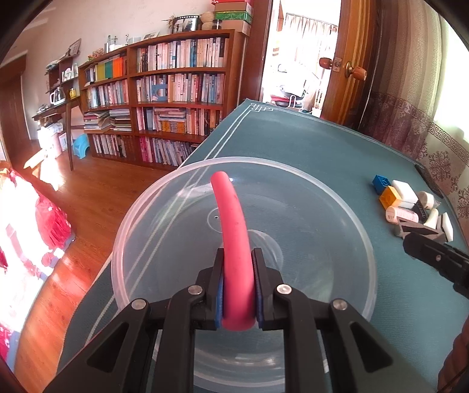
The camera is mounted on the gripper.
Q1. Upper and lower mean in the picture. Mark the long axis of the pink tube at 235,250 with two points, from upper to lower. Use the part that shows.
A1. 225,170 and 245,330

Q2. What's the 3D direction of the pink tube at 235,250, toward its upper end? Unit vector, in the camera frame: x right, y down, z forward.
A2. (-0.10, -0.73, 0.68)

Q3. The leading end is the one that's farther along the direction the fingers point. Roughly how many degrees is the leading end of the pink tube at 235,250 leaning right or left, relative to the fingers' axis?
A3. left by 8 degrees

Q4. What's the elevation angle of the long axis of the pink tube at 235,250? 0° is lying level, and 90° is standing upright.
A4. 3 degrees

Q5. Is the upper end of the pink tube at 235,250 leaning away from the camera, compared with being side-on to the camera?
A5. yes

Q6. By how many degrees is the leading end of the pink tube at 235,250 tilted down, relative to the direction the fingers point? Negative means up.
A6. -35

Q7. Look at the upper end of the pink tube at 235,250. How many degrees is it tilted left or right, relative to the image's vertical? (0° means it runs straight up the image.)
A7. left by 7 degrees

